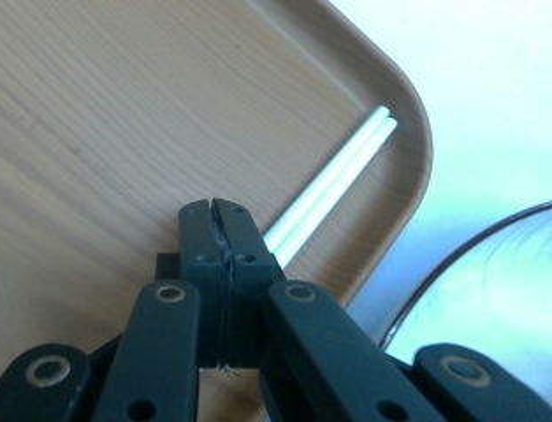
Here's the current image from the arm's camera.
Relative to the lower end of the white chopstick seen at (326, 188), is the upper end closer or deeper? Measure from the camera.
Deeper.

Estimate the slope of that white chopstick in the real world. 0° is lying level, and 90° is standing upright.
1°.

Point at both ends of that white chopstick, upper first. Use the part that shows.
(391, 111) and (269, 256)

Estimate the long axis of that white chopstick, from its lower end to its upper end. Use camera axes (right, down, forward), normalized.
(0.61, -0.72, 0.33)

